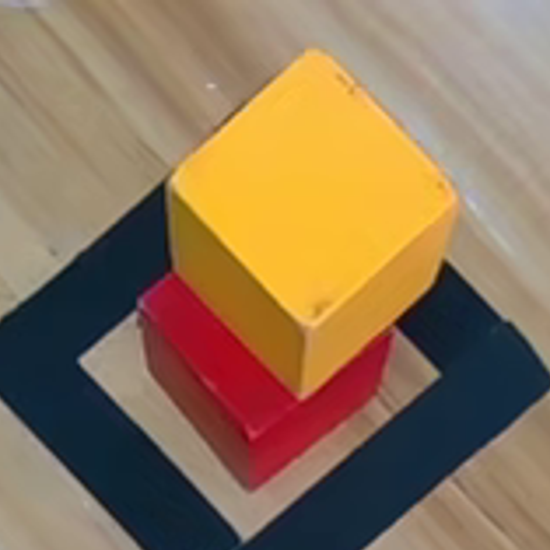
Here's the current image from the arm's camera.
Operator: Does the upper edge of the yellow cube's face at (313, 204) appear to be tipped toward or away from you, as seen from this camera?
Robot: Away from me
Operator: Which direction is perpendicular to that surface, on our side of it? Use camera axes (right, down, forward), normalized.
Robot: [0.04, -0.42, -0.91]
